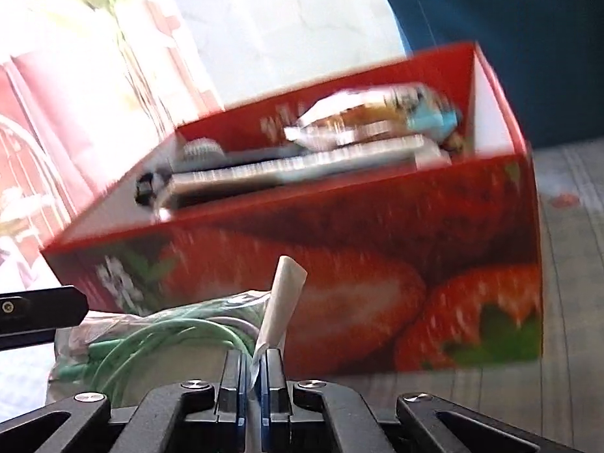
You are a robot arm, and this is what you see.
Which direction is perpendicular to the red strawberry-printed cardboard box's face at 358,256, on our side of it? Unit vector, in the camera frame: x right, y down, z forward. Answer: (-0.24, 0.54, -0.80)
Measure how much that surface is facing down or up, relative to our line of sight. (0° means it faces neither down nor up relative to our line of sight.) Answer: down by 37 deg
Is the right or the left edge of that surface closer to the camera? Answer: the right edge
